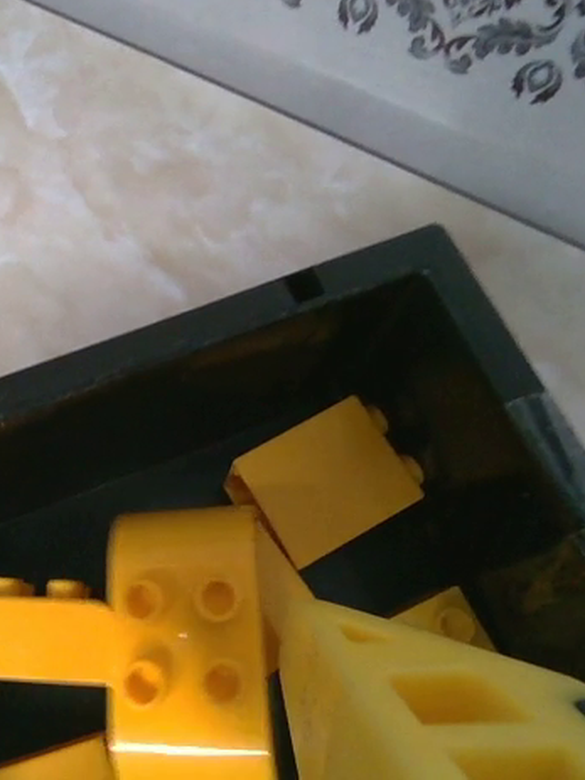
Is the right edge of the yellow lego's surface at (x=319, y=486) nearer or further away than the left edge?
Further away.
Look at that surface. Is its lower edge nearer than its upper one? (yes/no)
Yes.
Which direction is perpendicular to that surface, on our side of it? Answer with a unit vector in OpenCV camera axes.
[0.16, -0.34, -0.93]
